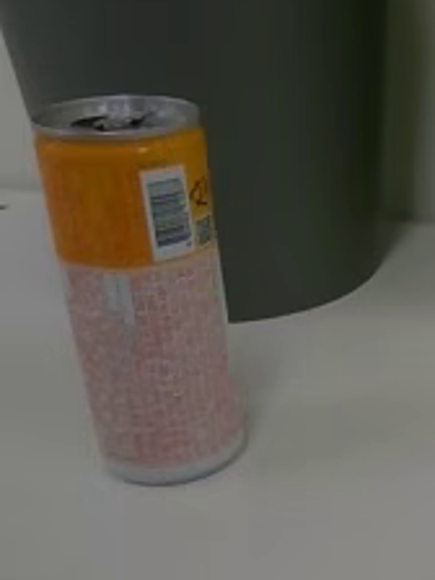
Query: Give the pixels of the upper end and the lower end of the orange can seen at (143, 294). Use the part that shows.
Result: (104, 97) and (180, 481)
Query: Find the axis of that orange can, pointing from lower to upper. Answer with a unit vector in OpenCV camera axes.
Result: (-0.12, -0.91, -0.38)
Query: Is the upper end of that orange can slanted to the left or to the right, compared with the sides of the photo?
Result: Left
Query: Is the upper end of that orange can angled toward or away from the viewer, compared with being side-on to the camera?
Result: Toward
